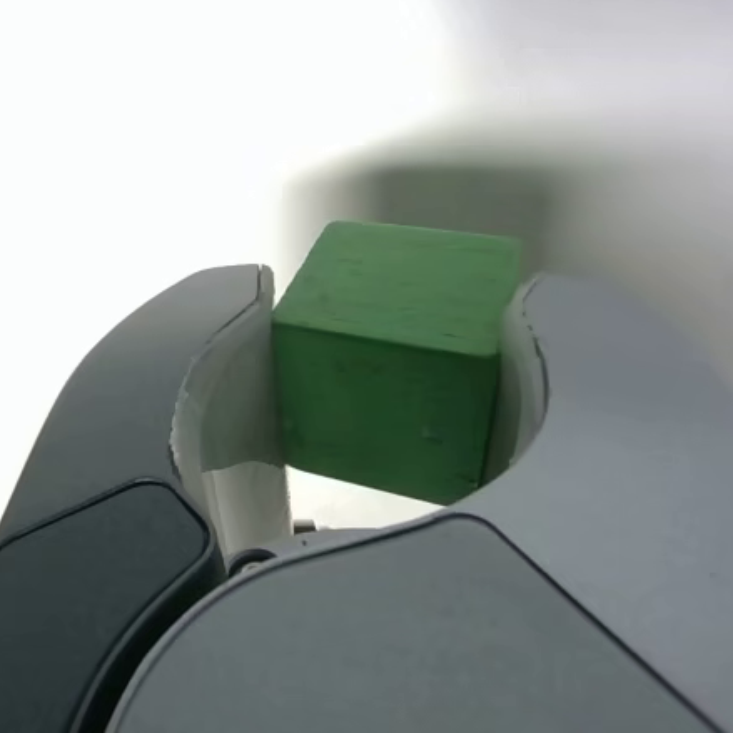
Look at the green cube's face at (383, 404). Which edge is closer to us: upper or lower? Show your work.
Normal (right, down, forward): (-0.23, 0.55, -0.80)
Result: The upper edge.

